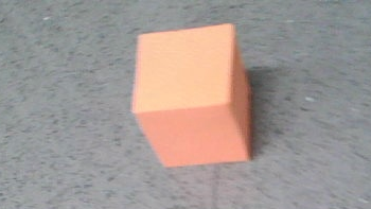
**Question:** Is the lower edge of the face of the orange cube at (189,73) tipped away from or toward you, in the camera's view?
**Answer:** Toward me.

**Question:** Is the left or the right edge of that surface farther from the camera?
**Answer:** The left edge.

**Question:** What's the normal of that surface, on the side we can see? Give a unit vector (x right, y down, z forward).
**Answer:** (-0.24, -0.61, -0.76)

